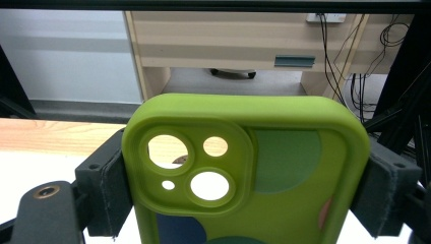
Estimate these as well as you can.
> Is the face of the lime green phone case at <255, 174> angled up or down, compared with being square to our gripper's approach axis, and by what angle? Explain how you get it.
Normal (right, down, forward): x=-0.02, y=0.41, z=-0.91
Fingers: x=-0.01, y=-0.30, z=0.95
Result: Down by 7 degrees.
